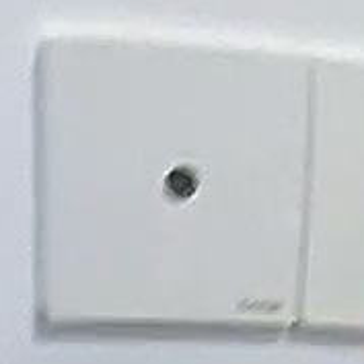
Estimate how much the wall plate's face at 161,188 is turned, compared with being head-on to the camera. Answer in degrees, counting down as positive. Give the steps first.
Normal (right, down, forward): x=0.36, y=0.19, z=-0.91
Result: 12
